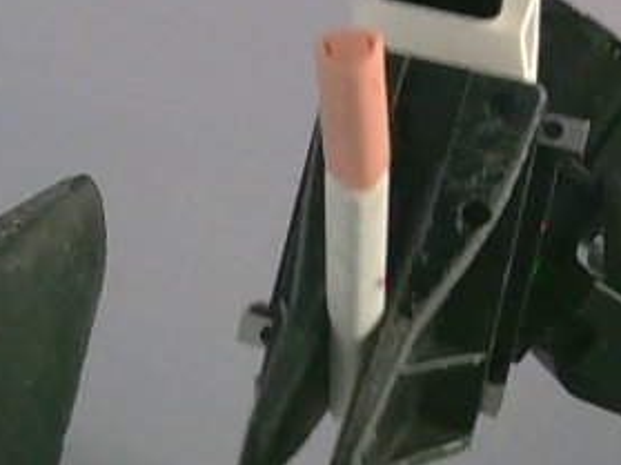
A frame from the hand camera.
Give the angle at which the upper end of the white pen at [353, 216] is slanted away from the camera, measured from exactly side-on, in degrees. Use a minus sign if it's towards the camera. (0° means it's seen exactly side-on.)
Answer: -50
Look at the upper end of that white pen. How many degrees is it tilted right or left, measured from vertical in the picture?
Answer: Right by 1 degree.
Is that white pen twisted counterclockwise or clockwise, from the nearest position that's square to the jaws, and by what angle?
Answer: Clockwise by 3 degrees.
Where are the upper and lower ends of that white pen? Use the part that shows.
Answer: [357, 27] and [349, 414]
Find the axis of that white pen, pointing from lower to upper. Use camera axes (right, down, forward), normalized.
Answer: [-0.02, -0.67, -0.74]
